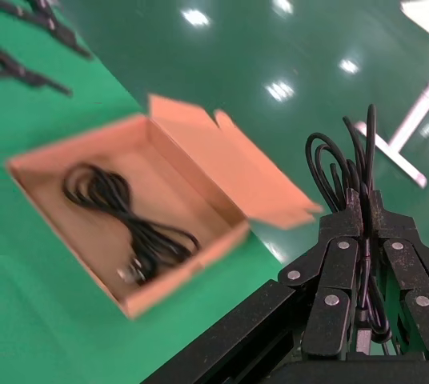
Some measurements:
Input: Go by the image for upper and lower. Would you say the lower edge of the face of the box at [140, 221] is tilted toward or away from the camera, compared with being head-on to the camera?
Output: toward the camera
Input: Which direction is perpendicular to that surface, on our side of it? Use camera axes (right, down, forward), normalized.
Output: x=0.13, y=-0.58, z=-0.80
